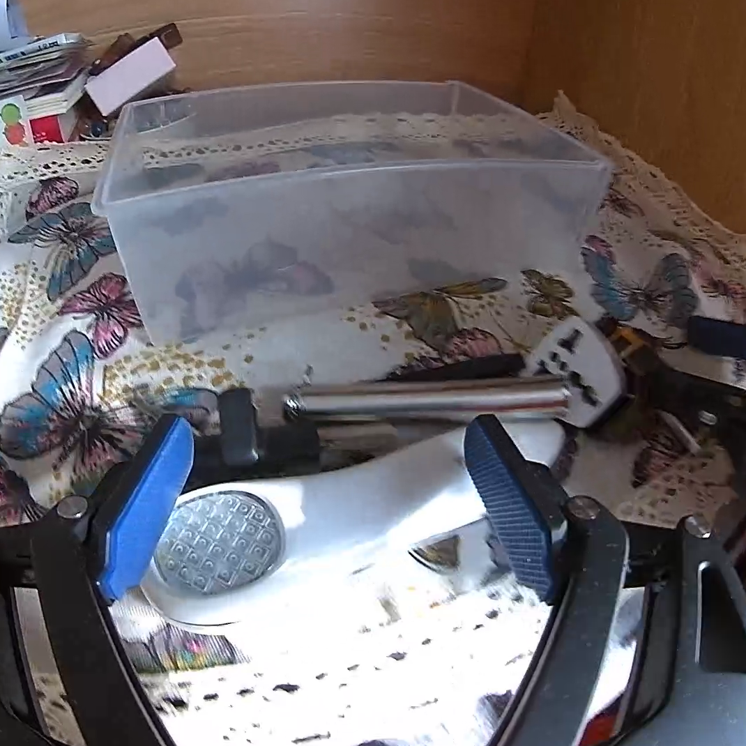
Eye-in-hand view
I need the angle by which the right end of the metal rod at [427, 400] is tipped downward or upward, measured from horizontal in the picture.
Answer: Upward by 1°
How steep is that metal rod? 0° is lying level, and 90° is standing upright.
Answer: 11°
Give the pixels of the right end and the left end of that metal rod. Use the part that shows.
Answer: [570, 393] and [283, 400]
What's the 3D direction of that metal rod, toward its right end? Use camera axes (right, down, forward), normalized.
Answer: x=1.00, y=-0.01, z=-0.09
